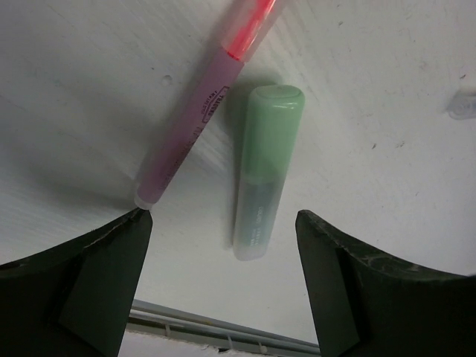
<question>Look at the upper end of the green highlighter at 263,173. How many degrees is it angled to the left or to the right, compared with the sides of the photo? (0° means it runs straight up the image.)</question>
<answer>11° to the right</answer>
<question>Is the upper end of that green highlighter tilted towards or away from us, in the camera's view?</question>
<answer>towards us</answer>
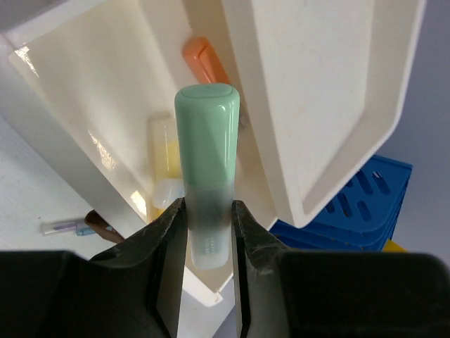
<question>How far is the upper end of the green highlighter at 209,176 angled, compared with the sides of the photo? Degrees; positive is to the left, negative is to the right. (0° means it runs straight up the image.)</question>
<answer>1</answer>
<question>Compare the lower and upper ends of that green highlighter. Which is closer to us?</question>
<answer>the upper end</answer>
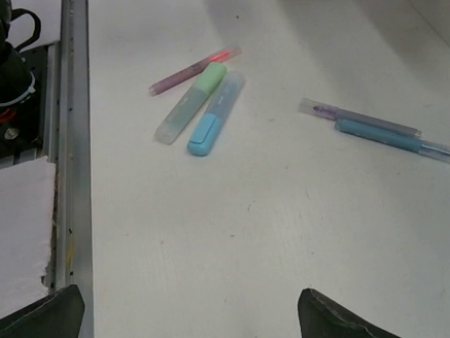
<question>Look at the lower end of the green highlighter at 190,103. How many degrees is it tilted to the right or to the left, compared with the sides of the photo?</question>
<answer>38° to the left</answer>
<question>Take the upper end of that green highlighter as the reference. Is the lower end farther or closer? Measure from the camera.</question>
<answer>closer</answer>
